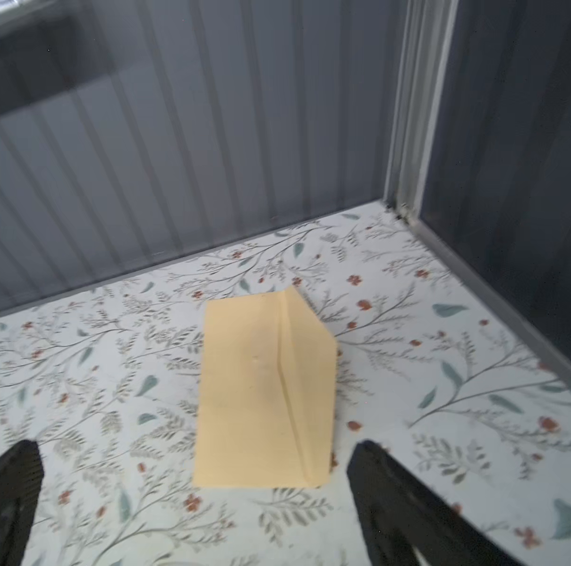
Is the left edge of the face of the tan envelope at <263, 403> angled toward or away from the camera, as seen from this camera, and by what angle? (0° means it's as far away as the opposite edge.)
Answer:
Away from the camera by 7°
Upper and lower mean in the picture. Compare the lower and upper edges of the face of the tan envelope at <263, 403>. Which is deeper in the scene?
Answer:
The upper edge
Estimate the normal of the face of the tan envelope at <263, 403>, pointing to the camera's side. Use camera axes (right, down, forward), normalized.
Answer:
[-0.08, -0.69, -0.72]
